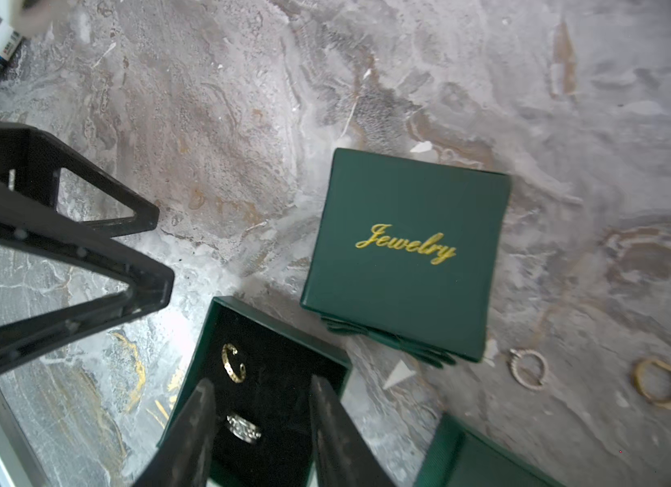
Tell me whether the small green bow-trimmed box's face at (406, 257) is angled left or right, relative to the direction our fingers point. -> left
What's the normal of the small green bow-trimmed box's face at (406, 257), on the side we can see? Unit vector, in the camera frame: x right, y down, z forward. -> x=0.05, y=-0.16, z=-0.99
